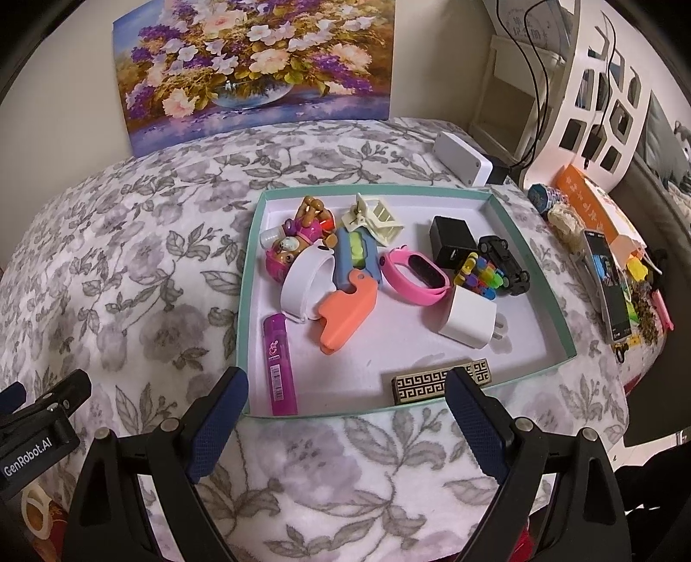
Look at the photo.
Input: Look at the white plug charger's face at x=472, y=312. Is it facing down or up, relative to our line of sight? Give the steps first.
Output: Normal (right, down, forward): [0.06, -0.55, -0.83]
Result: Up
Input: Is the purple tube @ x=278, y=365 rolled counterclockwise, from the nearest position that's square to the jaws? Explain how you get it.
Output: Ends: upper x=272, y=313; lower x=285, y=416
Axis, lower to upper (right, down, forward): [-0.22, -0.81, 0.54]
Fingers: [-0.01, -0.20, 0.98]
Result: Yes
